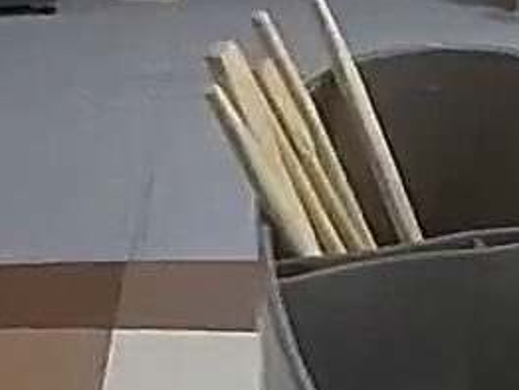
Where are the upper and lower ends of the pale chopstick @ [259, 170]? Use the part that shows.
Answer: [209, 84] and [309, 256]
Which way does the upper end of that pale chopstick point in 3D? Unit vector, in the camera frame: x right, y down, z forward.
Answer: (-0.42, -0.71, -0.57)
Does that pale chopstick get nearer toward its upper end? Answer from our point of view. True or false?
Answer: true
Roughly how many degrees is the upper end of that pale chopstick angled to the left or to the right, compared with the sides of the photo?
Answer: left by 30°
